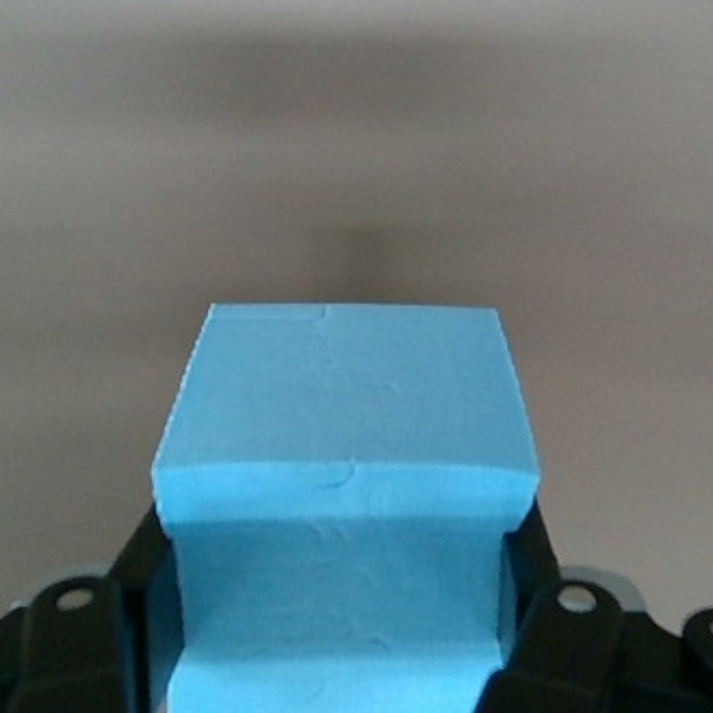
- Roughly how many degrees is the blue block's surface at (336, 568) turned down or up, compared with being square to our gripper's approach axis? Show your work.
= Normal (right, down, forward): (0.00, 0.37, -0.93)
Fingers: (0.05, -0.27, 0.96)
Result: down by 7°
